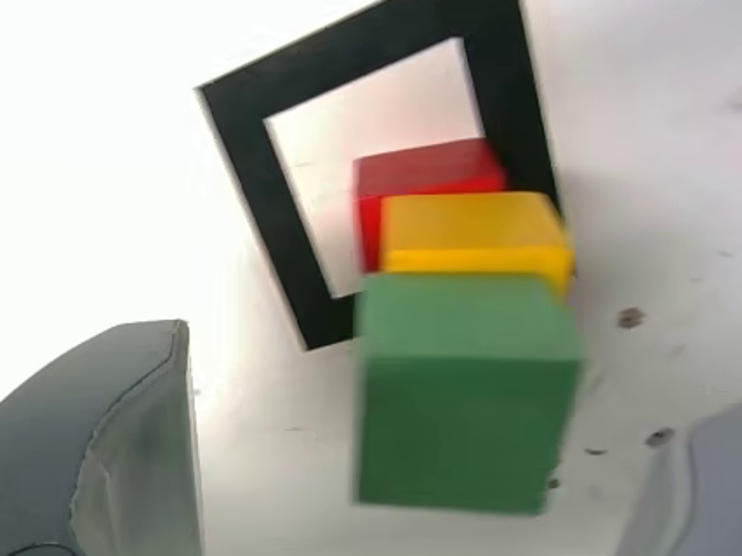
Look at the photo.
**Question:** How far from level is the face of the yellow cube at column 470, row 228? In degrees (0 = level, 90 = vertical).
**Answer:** 88 degrees

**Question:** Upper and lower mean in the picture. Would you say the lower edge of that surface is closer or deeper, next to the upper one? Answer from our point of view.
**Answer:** Closer

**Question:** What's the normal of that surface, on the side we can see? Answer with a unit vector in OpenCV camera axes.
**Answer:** (-0.01, -0.89, -0.45)

